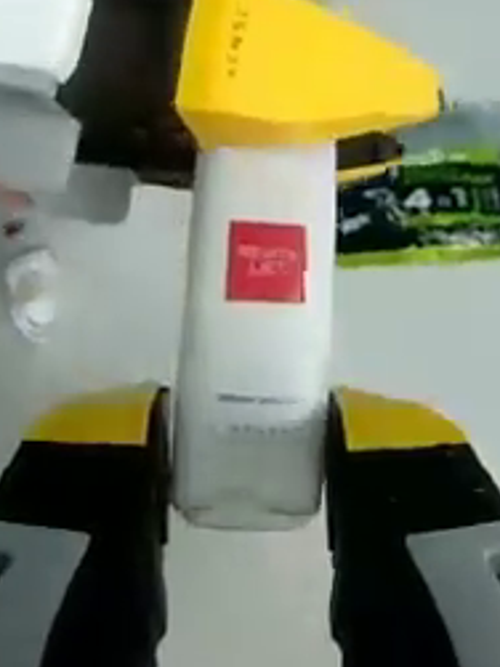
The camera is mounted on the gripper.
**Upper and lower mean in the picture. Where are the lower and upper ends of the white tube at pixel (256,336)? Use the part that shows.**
(243,529) and (268,140)

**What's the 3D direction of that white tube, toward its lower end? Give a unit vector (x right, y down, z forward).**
x=-0.06, y=0.99, z=0.10

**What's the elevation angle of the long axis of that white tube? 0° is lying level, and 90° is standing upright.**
46 degrees

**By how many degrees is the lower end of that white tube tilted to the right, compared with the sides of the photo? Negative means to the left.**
-4

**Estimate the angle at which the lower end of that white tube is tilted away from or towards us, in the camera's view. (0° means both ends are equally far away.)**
7 degrees away from us

